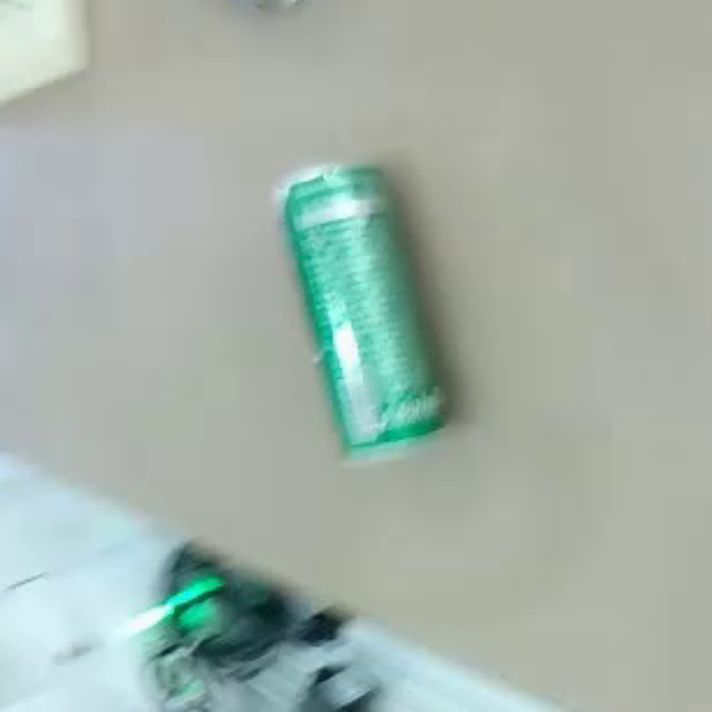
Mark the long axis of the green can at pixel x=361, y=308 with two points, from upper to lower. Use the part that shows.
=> x=319, y=166 and x=400, y=451
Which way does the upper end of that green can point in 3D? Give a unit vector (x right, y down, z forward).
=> [-0.27, -0.96, -0.03]
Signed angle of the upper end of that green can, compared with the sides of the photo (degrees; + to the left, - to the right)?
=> 16
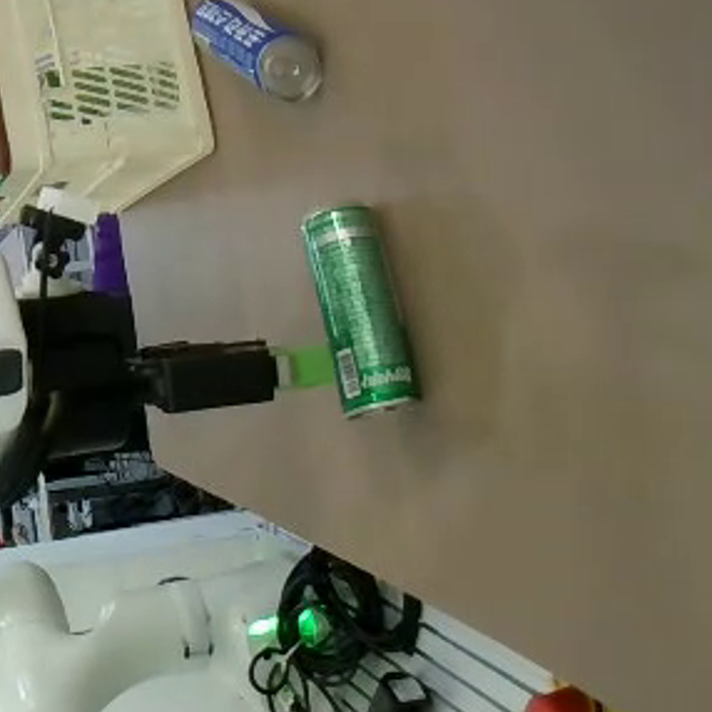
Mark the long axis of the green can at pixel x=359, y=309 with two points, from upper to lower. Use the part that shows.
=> x=336, y=207 and x=379, y=411
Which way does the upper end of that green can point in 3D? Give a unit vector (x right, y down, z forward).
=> [-0.18, -0.97, 0.18]
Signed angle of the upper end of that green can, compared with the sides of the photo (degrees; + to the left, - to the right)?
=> 12
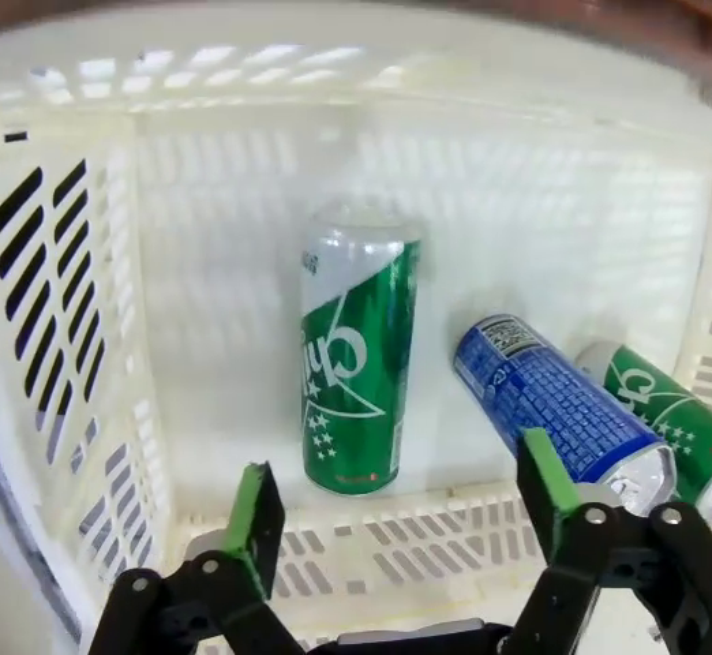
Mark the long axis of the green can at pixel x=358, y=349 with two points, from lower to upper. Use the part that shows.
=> x=351, y=494 and x=365, y=204
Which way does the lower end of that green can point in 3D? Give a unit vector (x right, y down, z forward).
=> [-0.05, 0.94, 0.32]
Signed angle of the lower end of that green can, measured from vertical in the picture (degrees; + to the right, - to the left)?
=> -3
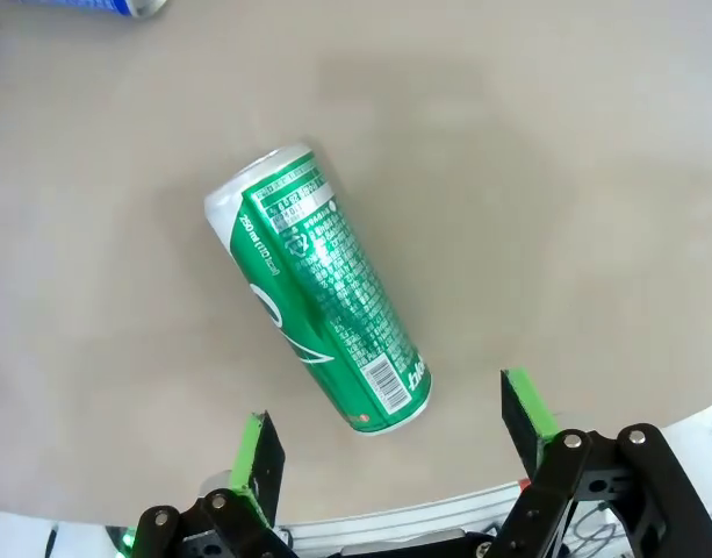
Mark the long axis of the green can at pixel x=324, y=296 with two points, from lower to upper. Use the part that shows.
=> x=404, y=424 and x=248, y=166
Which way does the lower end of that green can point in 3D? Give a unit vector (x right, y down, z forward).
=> [0.47, 0.83, 0.30]
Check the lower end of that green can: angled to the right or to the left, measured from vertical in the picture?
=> To the right
